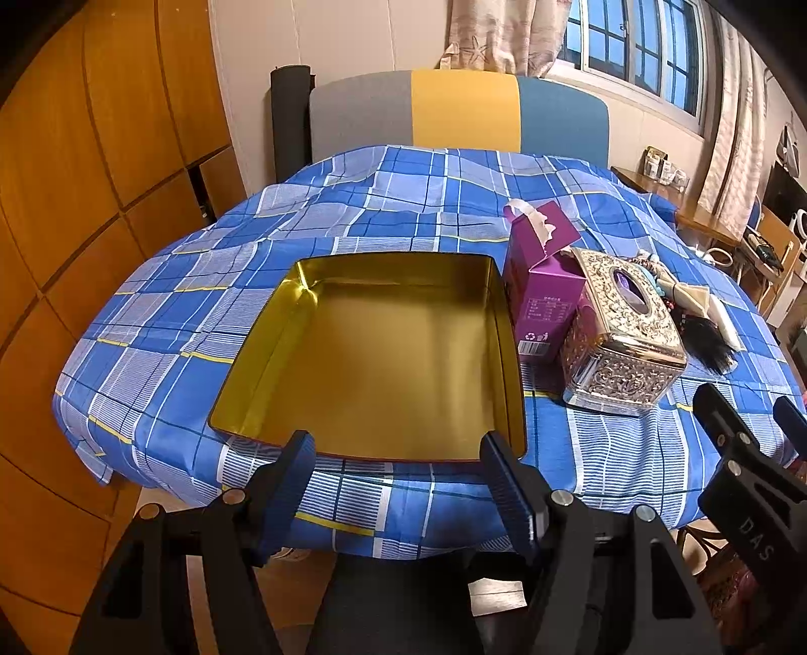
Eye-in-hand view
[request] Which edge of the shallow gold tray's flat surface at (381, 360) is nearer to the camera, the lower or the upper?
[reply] The lower edge.
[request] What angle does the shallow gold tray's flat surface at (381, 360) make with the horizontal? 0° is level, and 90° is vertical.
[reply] 0 degrees.
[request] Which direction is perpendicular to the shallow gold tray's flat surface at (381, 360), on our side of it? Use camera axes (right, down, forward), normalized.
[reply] [-0.06, -0.71, -0.70]
